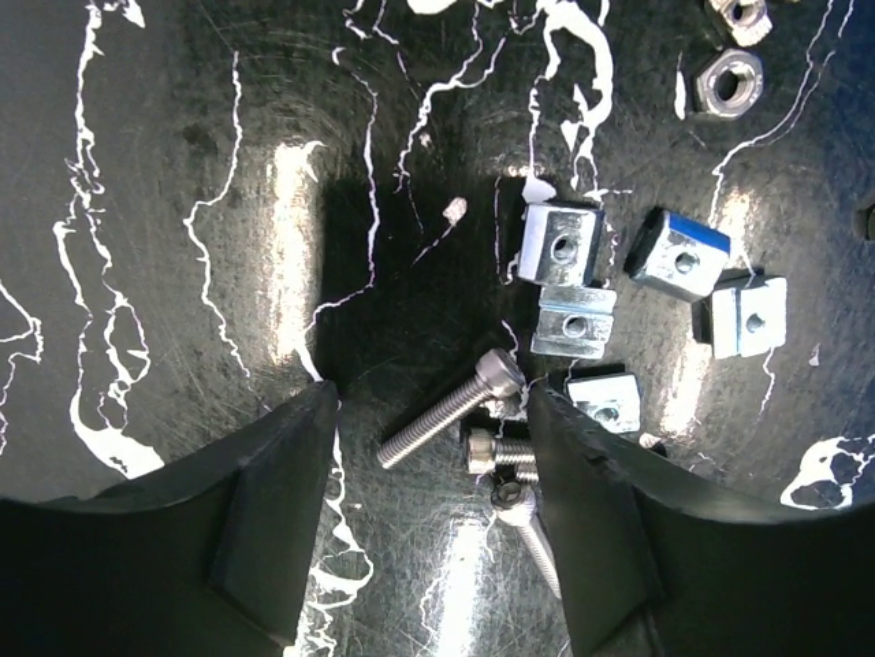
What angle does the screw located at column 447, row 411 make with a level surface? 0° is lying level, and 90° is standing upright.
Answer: 7 degrees.
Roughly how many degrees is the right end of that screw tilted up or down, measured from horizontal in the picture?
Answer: Up by 36 degrees.
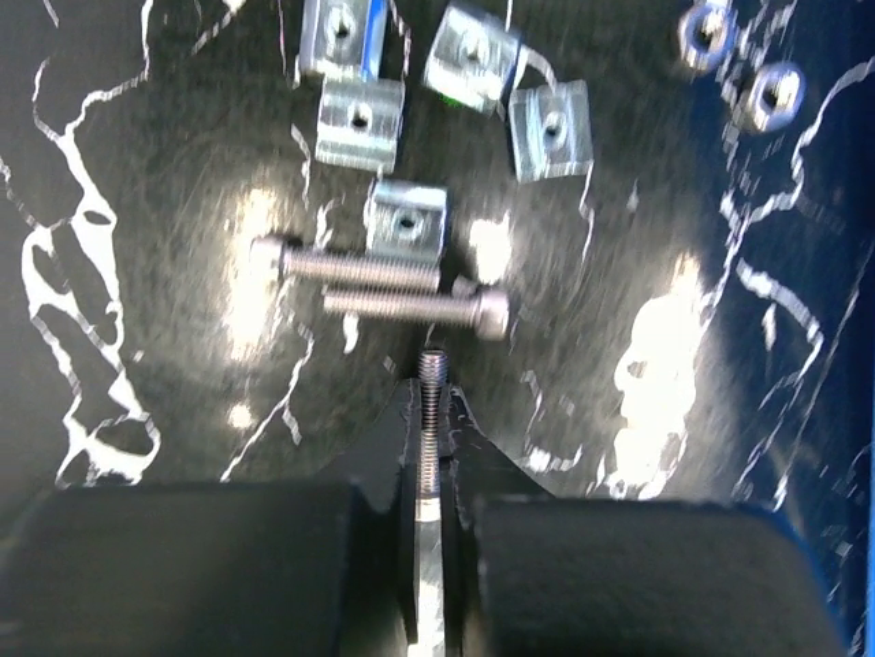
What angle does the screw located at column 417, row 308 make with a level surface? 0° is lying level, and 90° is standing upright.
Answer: 1 degree.
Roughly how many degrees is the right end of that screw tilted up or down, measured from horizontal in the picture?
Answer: Down by 5 degrees.
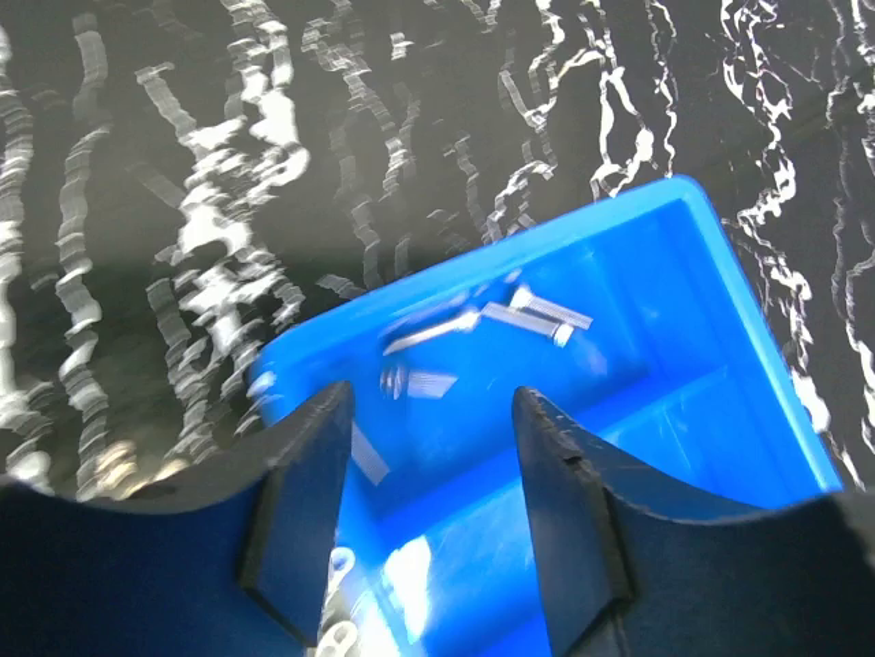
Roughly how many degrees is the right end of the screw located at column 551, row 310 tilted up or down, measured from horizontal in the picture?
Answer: Down by 21 degrees.
